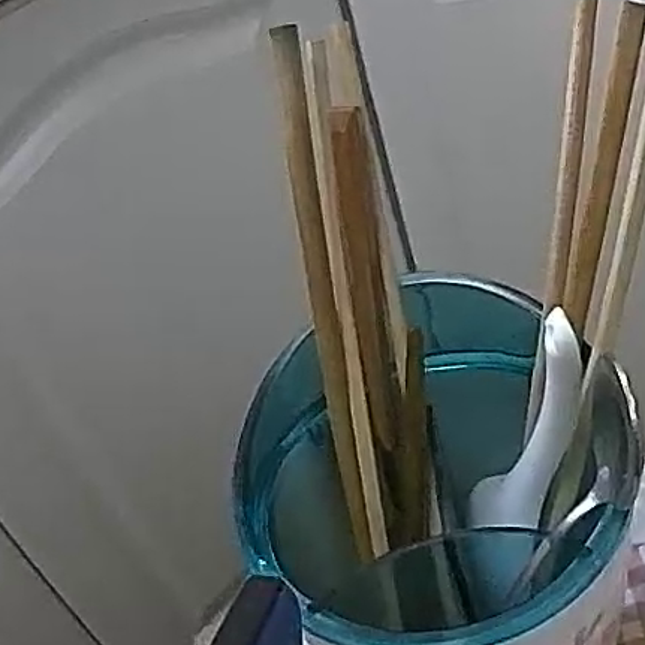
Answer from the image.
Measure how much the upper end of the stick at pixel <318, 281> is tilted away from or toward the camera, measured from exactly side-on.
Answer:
Toward by 13 deg.
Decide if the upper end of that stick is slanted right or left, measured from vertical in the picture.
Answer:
Left.
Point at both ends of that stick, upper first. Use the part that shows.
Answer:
<285, 24> and <360, 537>
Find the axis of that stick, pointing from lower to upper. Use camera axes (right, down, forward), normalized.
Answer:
(-0.15, -0.96, -0.25)
